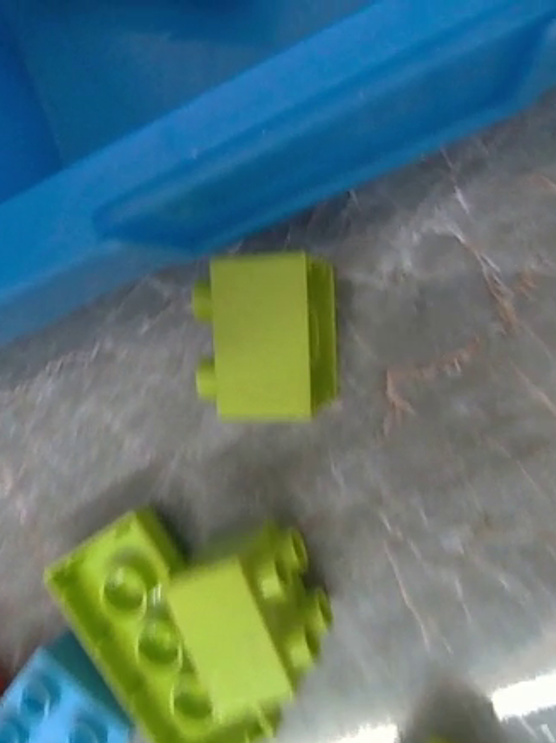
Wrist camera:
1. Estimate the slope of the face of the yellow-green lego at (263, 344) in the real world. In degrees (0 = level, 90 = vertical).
1°.
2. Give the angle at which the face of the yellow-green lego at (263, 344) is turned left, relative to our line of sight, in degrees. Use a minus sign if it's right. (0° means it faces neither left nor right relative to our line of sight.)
14
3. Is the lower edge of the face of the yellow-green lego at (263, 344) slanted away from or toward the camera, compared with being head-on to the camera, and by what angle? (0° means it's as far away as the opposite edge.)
2° away from the camera.
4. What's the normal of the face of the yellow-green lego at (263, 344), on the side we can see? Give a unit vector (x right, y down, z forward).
x=-0.22, y=0.07, z=-0.97
